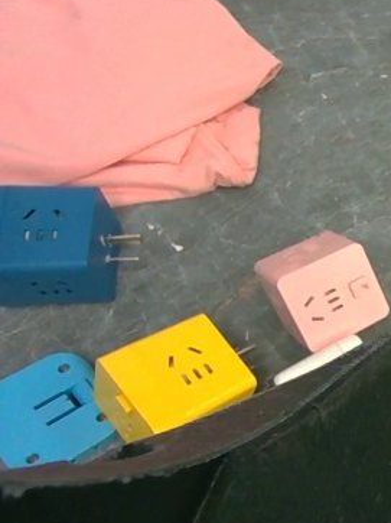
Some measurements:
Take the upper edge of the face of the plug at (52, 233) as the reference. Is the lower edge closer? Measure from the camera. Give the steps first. Normal (right, down, forward): (-0.16, -0.42, -0.90)
Result: Yes
